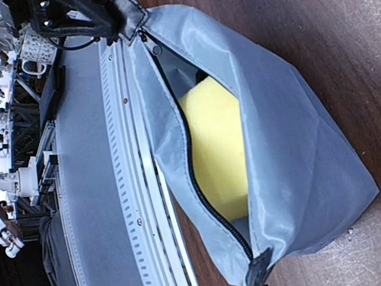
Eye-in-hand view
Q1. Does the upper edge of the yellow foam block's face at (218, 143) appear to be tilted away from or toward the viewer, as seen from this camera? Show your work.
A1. Normal (right, down, forward): x=-0.67, y=-0.28, z=-0.69
Result: away

